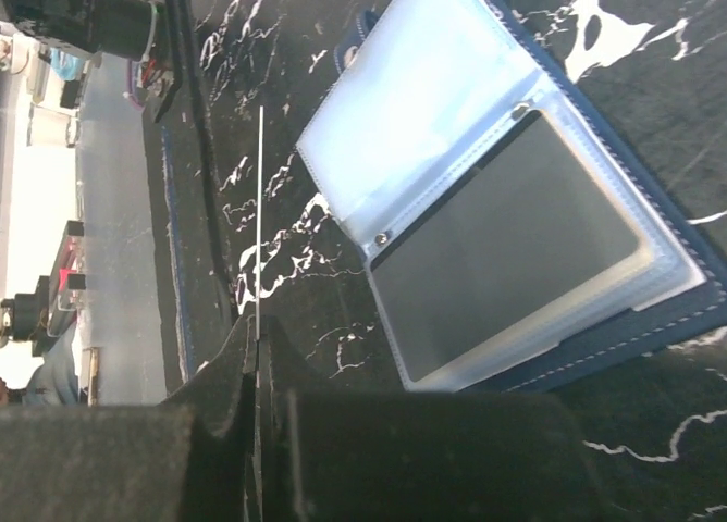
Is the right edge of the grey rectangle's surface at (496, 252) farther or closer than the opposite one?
Closer
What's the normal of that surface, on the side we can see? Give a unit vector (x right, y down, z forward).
(-0.75, -0.10, -0.66)
